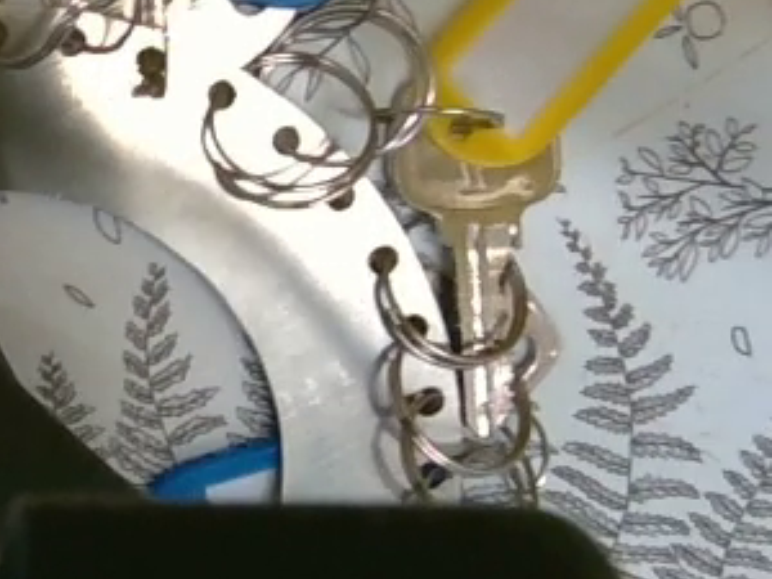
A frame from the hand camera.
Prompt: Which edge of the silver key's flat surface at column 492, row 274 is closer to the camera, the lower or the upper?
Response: upper

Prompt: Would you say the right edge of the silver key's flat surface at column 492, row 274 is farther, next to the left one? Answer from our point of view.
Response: yes

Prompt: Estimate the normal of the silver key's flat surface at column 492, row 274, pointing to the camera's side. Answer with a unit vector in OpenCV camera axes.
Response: (0.44, 0.26, -0.86)

